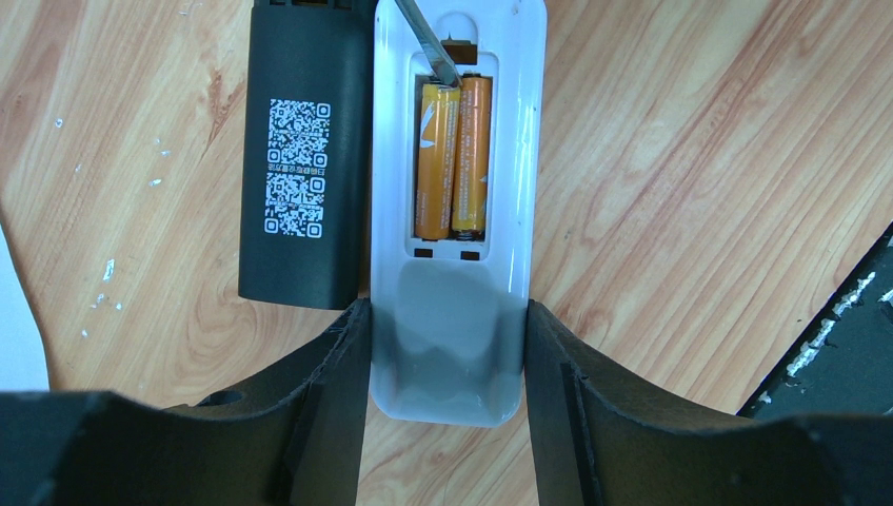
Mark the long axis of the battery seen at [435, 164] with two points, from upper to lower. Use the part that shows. [438, 83] and [432, 240]
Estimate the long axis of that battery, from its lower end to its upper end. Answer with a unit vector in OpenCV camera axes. x=0.04, y=-0.99, z=-0.15
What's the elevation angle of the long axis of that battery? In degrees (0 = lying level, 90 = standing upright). 2°
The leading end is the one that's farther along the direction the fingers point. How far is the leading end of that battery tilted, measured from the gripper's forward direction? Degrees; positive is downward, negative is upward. -48
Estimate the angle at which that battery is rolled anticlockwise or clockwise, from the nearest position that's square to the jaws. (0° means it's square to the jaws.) clockwise by 2°
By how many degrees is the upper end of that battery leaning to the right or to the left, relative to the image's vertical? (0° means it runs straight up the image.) right by 2°
